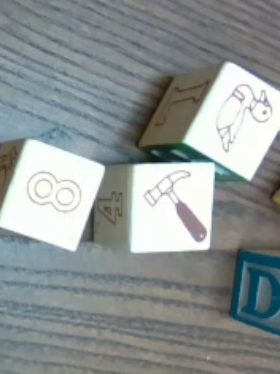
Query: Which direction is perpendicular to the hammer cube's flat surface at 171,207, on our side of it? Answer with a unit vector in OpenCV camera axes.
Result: (0.50, 0.03, -0.86)
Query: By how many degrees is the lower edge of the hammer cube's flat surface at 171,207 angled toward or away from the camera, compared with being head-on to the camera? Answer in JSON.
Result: {"direction": "away", "degrees": 5}
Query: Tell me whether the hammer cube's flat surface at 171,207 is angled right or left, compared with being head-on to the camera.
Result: Right
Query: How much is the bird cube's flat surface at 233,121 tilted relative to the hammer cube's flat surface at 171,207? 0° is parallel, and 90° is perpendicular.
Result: 1 degree
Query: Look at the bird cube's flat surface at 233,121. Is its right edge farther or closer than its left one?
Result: Farther
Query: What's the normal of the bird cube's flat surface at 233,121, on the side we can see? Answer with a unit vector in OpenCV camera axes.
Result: (0.51, 0.03, -0.86)
